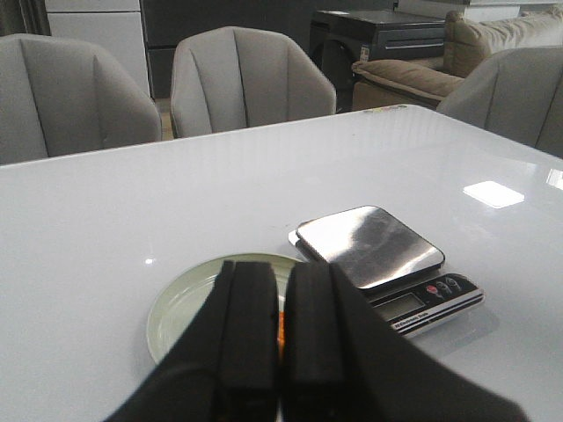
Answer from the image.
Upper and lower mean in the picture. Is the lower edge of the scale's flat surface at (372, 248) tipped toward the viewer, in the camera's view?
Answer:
yep
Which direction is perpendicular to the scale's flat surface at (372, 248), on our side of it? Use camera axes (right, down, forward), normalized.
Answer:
[0.04, -0.85, -0.52]
